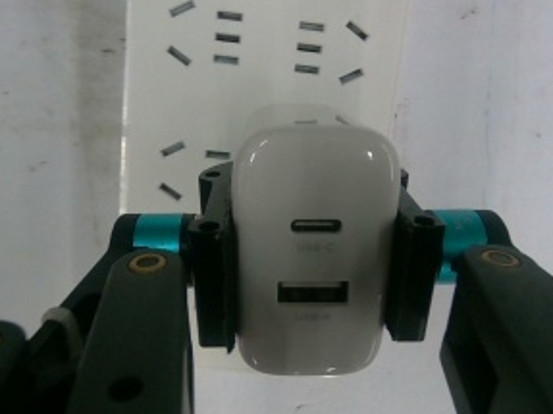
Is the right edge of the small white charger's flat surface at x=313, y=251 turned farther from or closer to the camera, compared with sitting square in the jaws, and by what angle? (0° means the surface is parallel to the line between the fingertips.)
Closer by 1 degree.
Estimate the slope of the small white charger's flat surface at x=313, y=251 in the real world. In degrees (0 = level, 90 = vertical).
7 degrees.
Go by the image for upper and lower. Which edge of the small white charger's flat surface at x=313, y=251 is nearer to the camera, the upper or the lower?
Upper.
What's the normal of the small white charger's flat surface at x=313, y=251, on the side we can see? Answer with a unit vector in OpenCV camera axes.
x=0.01, y=0.27, z=-0.96
